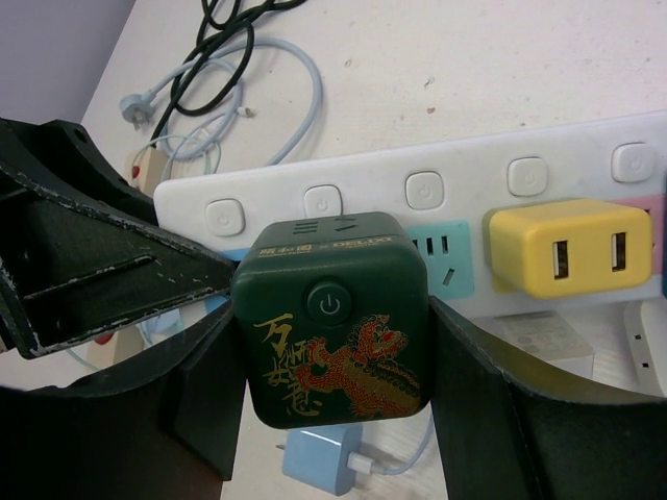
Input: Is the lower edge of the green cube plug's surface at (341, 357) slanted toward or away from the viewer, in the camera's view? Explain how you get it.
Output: Normal (right, down, forward): [0.00, 0.23, -0.97]
Result: Away
